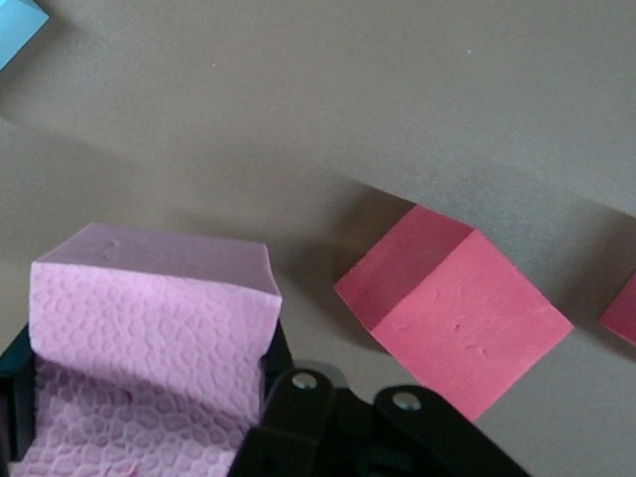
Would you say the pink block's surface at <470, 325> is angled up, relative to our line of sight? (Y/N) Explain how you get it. Normal (right, down, forward): [0.19, 0.23, -0.95]
Result: N
